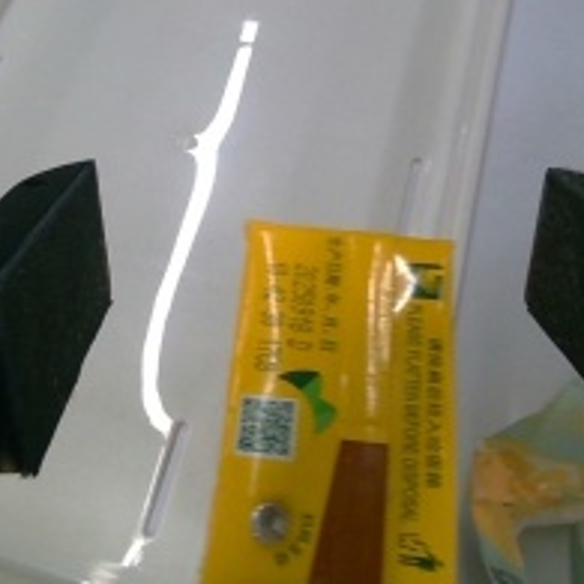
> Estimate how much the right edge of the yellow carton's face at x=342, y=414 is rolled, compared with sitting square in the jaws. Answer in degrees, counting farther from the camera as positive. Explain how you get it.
Normal (right, down, forward): x=0.06, y=-0.27, z=-0.96
Line between the fingertips: x=1.00, y=0.00, z=0.02
Result: 2
